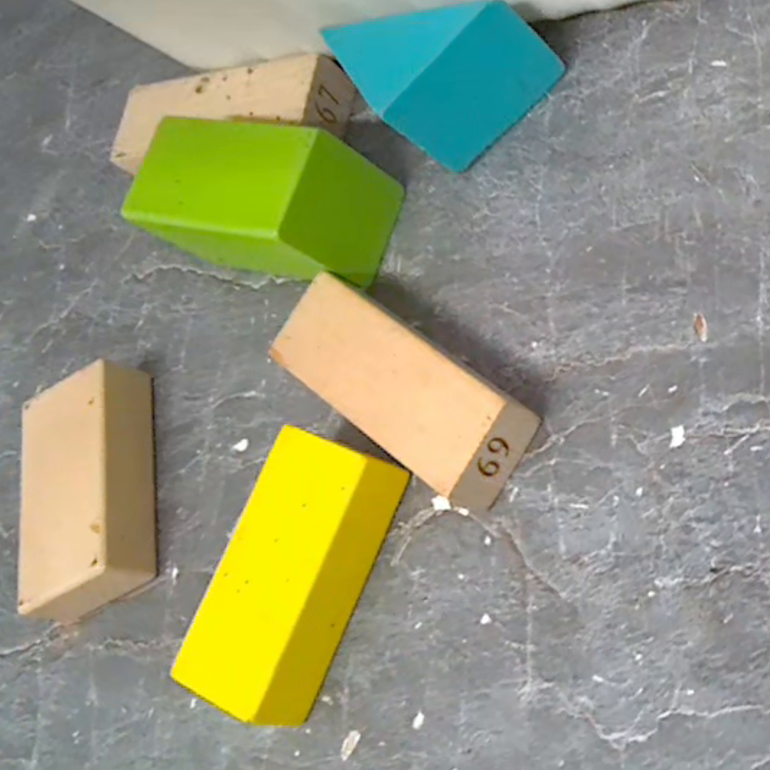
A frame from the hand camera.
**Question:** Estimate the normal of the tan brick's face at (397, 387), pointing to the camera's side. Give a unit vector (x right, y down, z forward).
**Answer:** [-0.69, -0.31, -0.66]

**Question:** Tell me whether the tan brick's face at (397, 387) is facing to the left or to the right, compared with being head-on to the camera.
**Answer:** to the left

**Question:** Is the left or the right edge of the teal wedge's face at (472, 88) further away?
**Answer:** the right edge

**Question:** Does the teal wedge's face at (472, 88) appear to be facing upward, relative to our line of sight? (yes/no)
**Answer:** no

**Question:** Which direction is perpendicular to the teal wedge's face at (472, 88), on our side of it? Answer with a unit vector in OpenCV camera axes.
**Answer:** [0.32, 0.65, -0.69]

